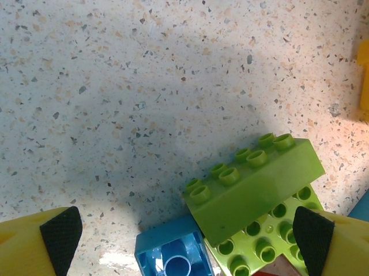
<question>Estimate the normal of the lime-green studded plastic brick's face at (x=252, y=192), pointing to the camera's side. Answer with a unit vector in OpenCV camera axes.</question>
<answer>[0.14, 0.00, -0.99]</answer>
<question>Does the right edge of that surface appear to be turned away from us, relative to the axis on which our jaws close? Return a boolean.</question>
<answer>true</answer>
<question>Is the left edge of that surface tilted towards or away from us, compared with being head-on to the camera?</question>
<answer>towards us</answer>
